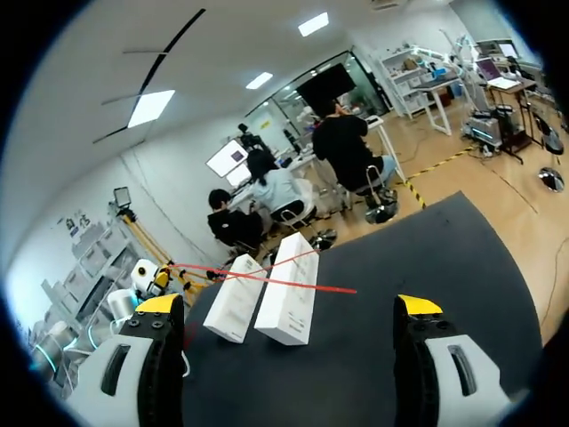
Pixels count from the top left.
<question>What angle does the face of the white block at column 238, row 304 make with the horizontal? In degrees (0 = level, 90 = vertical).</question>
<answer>90 degrees</answer>
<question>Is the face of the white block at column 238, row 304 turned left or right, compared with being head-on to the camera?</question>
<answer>right</answer>
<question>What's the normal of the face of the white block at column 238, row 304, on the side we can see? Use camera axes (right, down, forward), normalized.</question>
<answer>(0.78, -0.39, -0.50)</answer>
